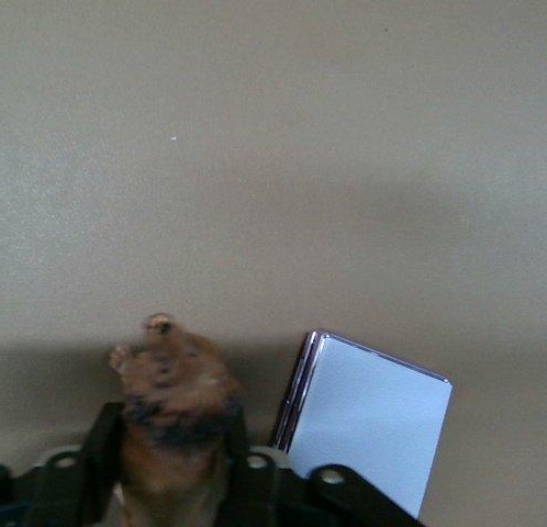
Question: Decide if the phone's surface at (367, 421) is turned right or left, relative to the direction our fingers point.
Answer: Right.

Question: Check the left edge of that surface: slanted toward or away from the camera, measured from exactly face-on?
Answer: Toward the camera.

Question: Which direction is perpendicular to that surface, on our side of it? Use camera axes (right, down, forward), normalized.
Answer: (0.34, -0.10, -0.93)

